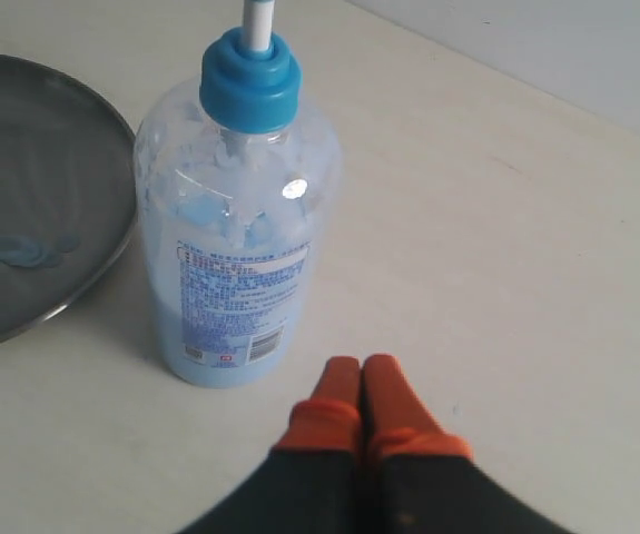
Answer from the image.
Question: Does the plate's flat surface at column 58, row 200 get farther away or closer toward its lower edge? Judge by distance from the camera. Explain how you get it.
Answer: Normal (right, down, forward): [0.16, -0.52, -0.84]
Result: Closer.

